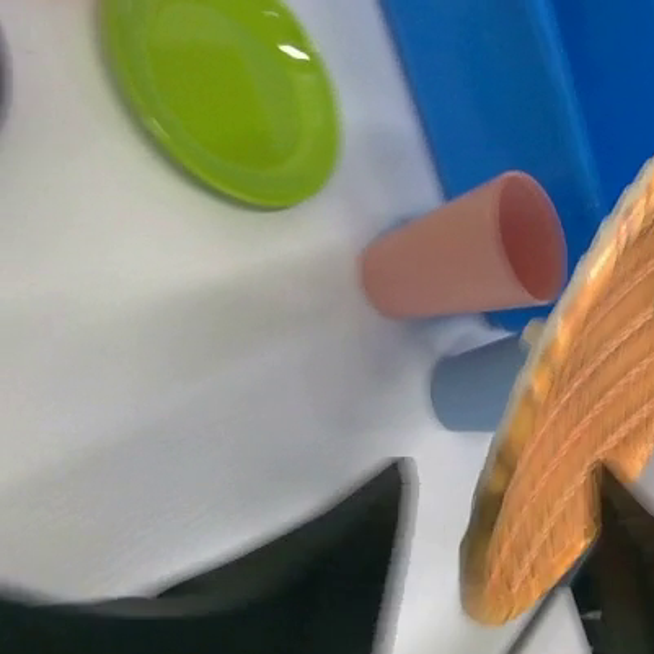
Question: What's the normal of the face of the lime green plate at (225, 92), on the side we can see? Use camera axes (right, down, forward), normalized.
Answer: x=0.65, y=-0.19, z=-0.73

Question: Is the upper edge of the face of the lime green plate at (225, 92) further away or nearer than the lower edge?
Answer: Further away

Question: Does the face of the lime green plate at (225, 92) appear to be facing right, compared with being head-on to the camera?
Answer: Yep

